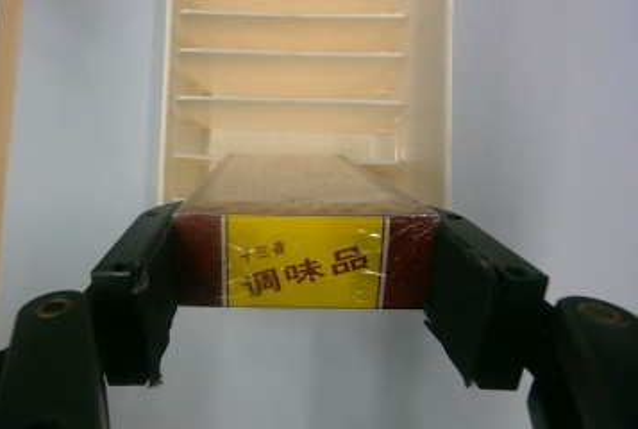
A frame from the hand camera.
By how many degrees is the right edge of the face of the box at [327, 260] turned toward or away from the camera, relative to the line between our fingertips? 0°
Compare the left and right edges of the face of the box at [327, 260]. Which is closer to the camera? left
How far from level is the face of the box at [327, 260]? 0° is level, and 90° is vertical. 18°
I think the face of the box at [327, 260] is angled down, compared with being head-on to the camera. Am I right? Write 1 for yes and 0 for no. 1
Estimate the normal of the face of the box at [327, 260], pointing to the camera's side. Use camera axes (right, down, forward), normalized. x=0.16, y=0.29, z=-0.94
